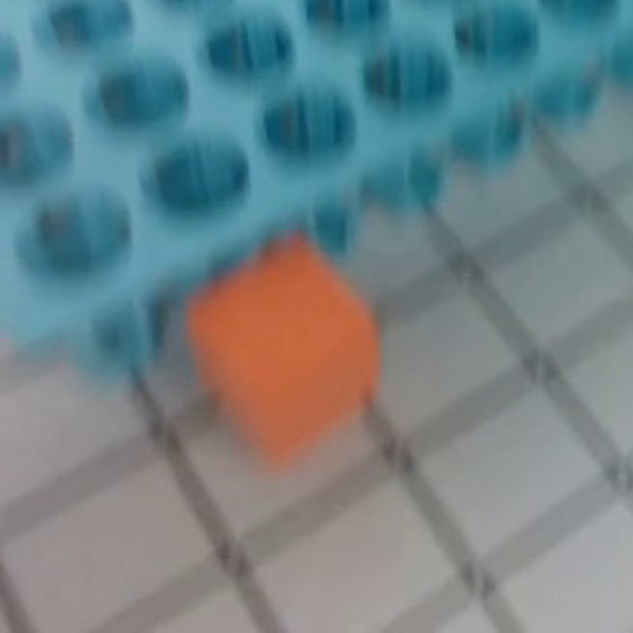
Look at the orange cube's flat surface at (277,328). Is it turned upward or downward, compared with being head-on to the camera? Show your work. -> Normal (right, down, forward): [-0.06, -0.53, -0.84]
Result: Upward.
